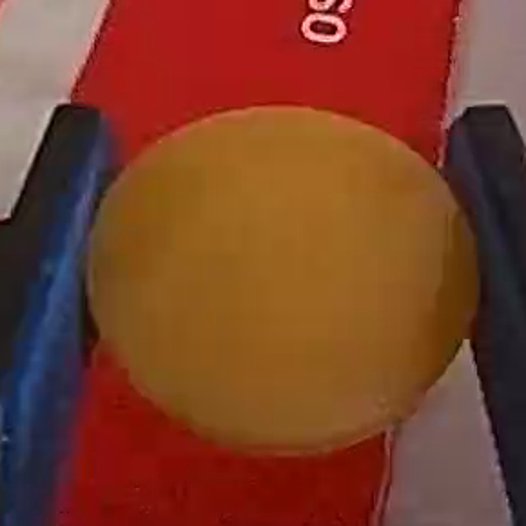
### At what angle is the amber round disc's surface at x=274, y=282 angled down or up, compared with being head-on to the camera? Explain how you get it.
Normal (right, down, forward): (-0.03, -0.32, -0.95)
Result: Up by 18 degrees

